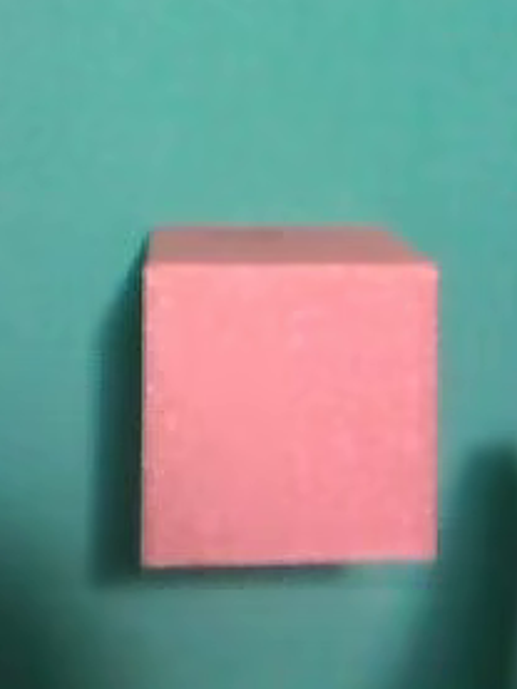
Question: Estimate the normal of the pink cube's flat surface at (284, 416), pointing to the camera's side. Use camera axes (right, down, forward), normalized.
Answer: [0.07, 0.17, -0.98]

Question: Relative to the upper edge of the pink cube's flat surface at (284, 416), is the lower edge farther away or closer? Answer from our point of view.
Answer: farther away

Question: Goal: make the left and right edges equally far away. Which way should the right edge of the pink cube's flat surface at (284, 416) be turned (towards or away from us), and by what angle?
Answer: turn it towards us by 5°

